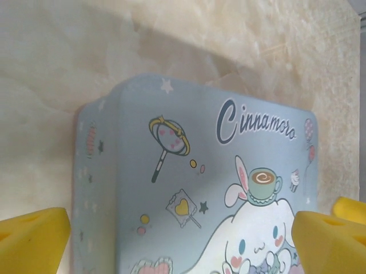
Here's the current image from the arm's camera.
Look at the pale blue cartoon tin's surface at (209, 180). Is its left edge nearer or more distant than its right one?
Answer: Nearer.
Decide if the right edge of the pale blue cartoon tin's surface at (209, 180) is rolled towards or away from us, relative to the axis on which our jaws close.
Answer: Away.
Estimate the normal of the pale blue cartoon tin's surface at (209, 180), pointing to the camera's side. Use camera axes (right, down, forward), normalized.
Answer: (0.63, 0.00, -0.78)
